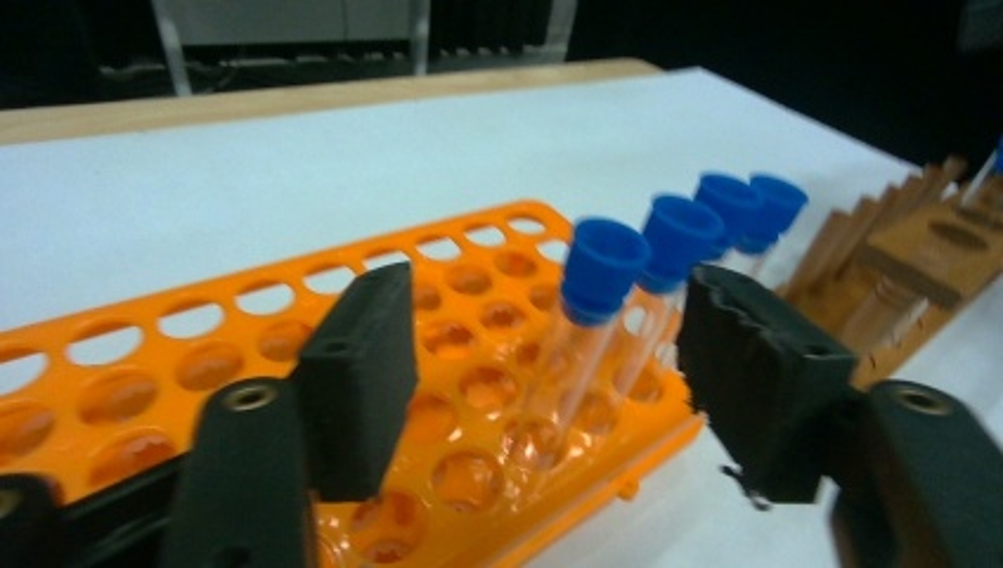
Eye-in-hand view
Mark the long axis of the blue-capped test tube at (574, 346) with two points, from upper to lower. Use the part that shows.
(620, 224) and (526, 472)
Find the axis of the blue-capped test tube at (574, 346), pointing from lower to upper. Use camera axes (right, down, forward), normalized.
x=0.12, y=-0.69, z=-0.72
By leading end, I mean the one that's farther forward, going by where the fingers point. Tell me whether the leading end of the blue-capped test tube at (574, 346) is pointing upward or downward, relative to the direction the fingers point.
down
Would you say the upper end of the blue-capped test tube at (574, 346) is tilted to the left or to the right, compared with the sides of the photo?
right
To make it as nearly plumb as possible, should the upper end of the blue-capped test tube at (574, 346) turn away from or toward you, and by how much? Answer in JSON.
{"turn": "away", "degrees": 6}
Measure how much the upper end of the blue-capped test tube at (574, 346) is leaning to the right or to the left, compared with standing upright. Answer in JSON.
{"direction": "right", "degrees": 1}
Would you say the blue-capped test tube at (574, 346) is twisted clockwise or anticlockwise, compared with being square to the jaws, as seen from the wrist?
clockwise
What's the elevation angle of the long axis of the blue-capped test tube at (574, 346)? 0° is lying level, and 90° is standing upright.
84°
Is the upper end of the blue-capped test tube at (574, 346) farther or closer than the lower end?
closer
